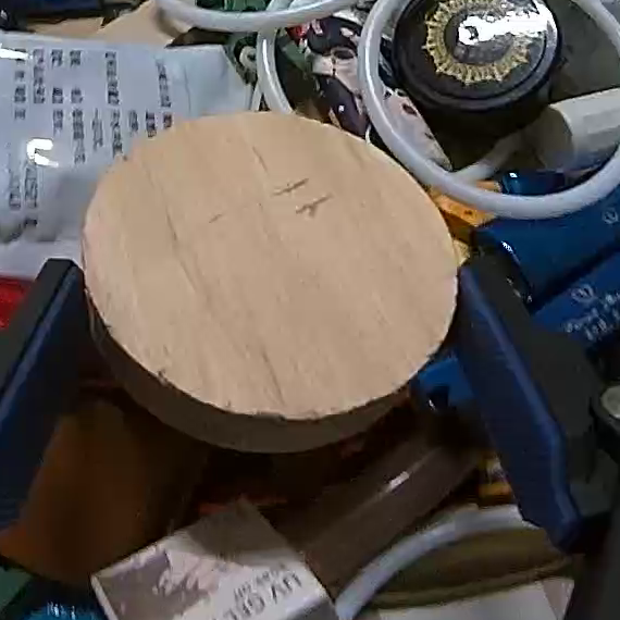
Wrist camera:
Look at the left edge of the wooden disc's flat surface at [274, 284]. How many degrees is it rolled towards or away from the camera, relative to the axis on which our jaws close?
6° towards the camera
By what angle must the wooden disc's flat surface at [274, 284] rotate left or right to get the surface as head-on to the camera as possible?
turn it 9° left
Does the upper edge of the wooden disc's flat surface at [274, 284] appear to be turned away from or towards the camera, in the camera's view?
away from the camera
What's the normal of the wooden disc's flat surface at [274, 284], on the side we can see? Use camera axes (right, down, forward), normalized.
x=0.18, y=-0.49, z=-0.85
